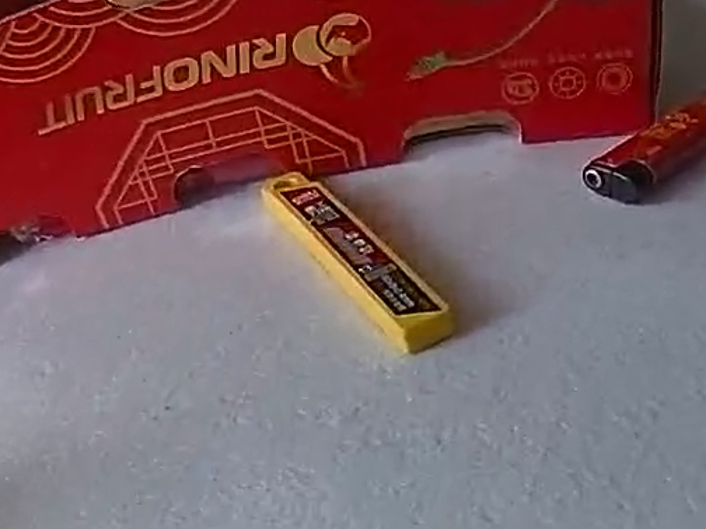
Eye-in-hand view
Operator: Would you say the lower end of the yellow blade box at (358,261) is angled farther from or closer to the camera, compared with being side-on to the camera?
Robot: Closer.
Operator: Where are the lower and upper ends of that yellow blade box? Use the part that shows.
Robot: (438,347) and (277,176)
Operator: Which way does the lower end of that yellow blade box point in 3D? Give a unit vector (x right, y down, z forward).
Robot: (0.42, 0.47, -0.78)
